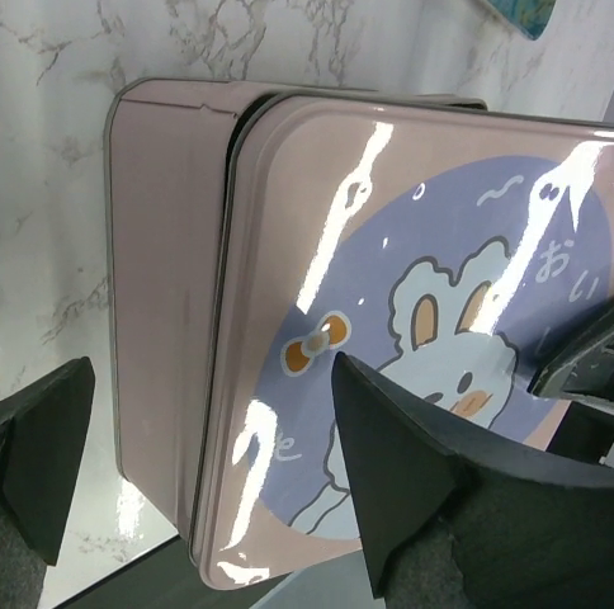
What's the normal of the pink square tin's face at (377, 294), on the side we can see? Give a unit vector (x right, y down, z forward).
[0.53, 0.43, -0.74]

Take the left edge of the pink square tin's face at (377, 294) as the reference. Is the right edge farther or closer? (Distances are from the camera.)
farther

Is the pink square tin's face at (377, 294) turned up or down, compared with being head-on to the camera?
down

